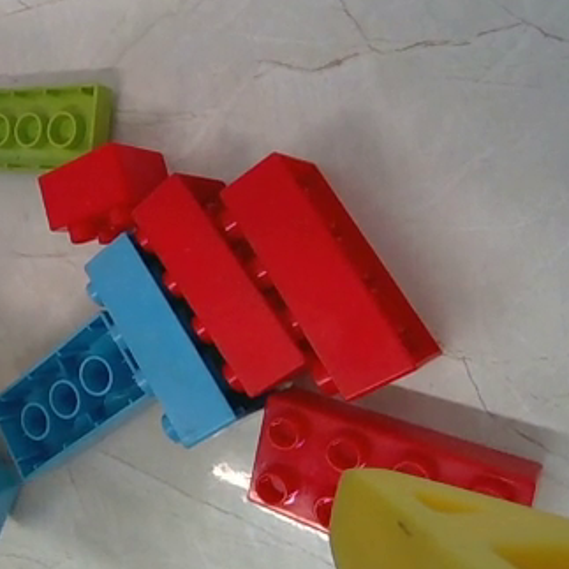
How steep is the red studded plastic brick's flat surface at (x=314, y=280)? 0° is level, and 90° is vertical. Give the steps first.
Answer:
Normal (right, down, forward): (-0.33, 0.02, -0.95)
Up: (-0.34, 0.03, -0.94)
Result: 1°
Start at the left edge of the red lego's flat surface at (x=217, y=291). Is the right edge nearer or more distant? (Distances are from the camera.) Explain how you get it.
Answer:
Normal (right, down, forward): (-0.34, 0.03, -0.94)
Result: nearer
